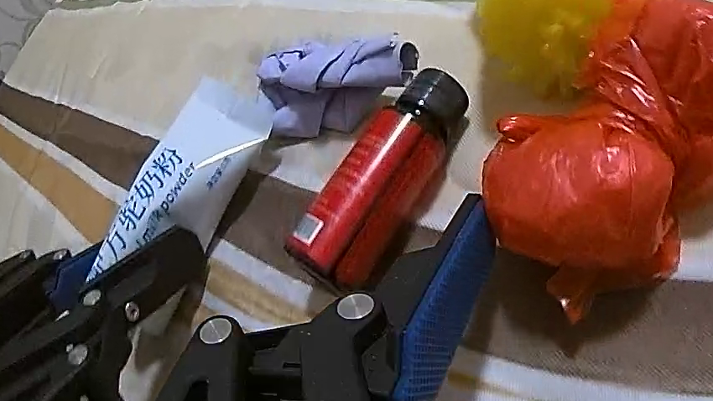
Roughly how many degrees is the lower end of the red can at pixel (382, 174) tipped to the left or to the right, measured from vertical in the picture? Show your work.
Ends: lower (322, 276); upper (449, 75)
Result: 32° to the left.

